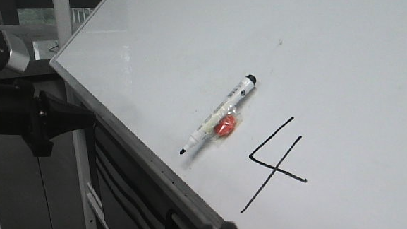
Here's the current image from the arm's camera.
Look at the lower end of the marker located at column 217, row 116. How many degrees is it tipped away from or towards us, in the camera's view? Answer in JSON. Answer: {"direction": "towards", "degrees": 5}
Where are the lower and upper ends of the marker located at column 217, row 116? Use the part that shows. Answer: column 181, row 154 and column 254, row 76
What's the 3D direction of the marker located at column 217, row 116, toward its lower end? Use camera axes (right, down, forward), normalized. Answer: (-0.69, 0.72, -0.07)
